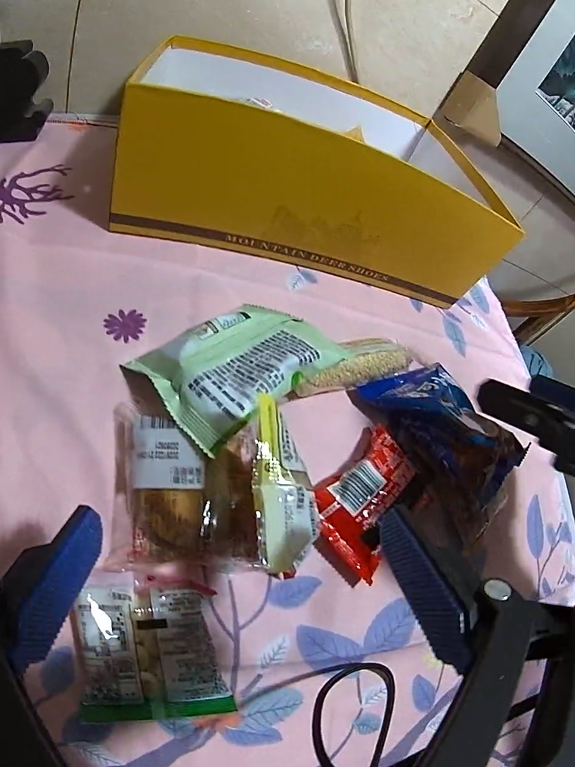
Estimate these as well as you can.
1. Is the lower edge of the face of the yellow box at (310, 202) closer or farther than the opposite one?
farther
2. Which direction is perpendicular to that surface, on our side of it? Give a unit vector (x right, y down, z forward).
(0.06, 0.88, -0.47)
